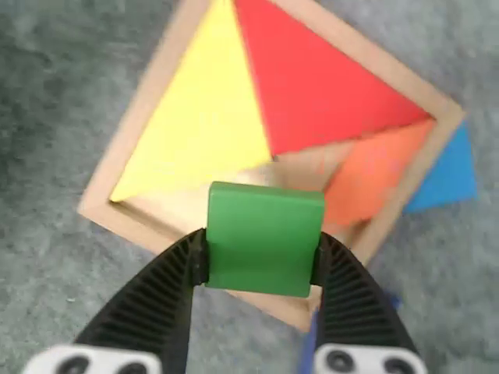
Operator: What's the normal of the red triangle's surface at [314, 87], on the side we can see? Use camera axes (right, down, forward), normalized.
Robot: [0.07, 0.20, -0.98]
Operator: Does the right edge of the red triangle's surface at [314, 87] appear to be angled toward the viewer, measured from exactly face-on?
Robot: no
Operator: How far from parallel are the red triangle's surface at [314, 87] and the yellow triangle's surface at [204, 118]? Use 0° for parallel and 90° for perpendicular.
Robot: 1°
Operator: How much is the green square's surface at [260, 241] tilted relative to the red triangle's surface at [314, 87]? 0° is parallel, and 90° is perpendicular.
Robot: 7°
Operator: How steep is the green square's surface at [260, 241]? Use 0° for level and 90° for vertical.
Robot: 8°
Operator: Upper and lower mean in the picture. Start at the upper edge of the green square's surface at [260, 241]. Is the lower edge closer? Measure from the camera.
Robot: no
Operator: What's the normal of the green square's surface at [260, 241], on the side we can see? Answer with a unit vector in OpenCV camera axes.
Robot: [-0.02, 0.28, -0.96]
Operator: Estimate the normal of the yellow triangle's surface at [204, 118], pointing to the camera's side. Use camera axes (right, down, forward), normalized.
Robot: [0.05, 0.20, -0.98]
